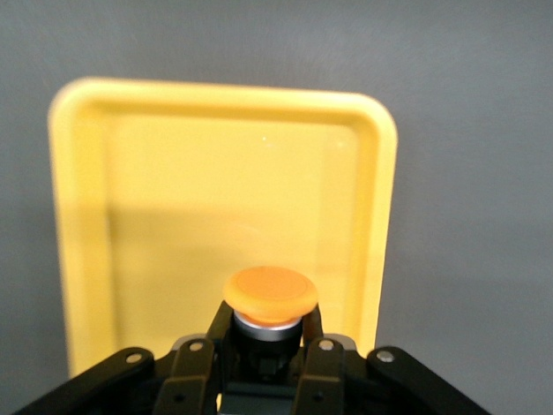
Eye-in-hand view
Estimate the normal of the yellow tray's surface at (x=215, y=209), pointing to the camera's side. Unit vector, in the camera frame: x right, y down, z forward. [0.01, 0.22, -0.98]
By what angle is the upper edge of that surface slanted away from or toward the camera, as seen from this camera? Toward the camera by 13 degrees.
